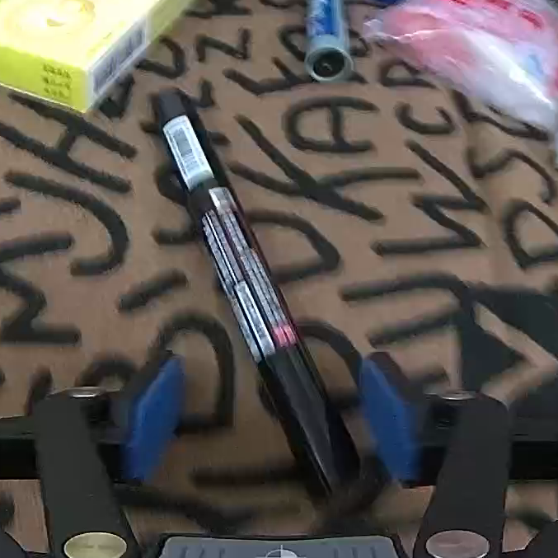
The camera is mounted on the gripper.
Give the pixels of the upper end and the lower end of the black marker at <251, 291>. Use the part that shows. <166, 90> and <339, 490>
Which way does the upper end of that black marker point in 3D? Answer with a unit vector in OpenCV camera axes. x=-0.38, y=-0.83, z=0.41
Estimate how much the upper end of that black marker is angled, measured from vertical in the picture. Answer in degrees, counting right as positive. -23
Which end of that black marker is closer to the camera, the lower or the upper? the lower end
